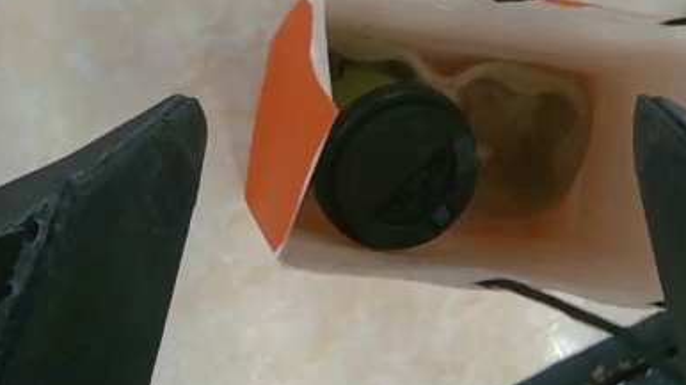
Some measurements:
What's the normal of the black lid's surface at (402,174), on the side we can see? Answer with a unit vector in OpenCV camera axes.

[0.23, 0.37, -0.90]

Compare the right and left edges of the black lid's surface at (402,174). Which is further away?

the right edge

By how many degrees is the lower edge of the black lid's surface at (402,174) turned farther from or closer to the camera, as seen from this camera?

21° farther from the camera

